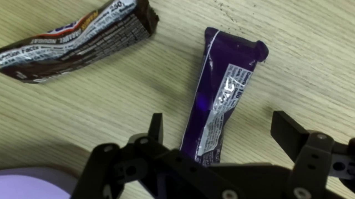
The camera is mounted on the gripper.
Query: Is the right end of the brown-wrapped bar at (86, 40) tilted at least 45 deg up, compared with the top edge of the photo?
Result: no
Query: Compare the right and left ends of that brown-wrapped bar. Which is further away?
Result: left
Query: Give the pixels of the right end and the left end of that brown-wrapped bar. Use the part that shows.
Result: (155, 11) and (2, 74)
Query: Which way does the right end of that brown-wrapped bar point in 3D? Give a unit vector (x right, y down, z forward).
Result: x=0.93, y=-0.31, z=-0.17
